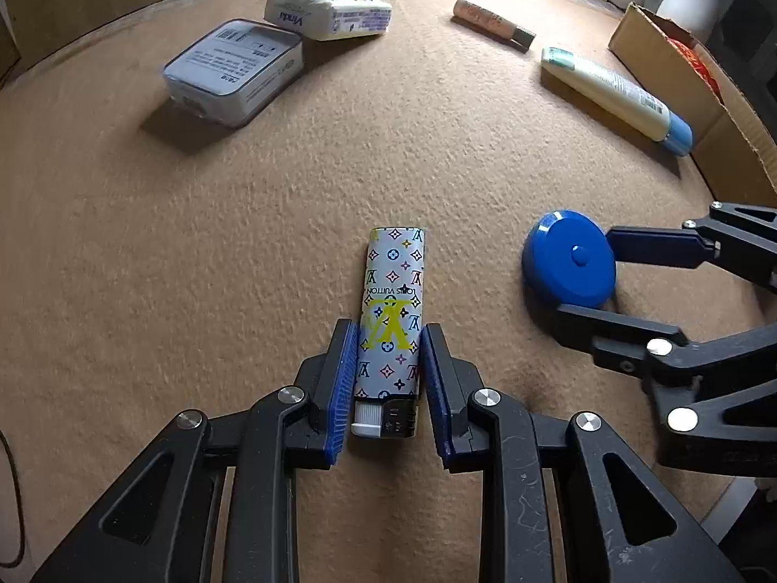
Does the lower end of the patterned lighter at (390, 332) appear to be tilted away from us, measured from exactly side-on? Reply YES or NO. NO
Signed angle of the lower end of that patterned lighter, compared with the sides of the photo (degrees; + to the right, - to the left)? -2
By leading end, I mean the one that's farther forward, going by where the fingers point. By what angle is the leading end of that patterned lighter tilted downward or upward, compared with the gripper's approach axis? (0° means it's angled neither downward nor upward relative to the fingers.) Upward by 47 deg.
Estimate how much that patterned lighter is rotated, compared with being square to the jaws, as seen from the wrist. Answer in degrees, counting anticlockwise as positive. -3
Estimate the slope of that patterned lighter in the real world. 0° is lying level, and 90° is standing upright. 3 deg.
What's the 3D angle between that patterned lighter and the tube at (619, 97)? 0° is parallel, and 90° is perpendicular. 65 deg.
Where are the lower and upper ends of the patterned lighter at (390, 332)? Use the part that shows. (386, 438) and (393, 226)
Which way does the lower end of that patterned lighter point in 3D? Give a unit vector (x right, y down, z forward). [-0.04, 0.94, -0.34]
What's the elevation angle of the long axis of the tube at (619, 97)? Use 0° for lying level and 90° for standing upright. 1 deg.
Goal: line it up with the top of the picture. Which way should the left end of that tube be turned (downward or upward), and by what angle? Turn it downward by 34 deg.
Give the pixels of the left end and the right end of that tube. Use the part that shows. (542, 52) and (690, 151)
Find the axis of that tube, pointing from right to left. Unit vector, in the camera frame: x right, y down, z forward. [-0.88, -0.47, 0.06]
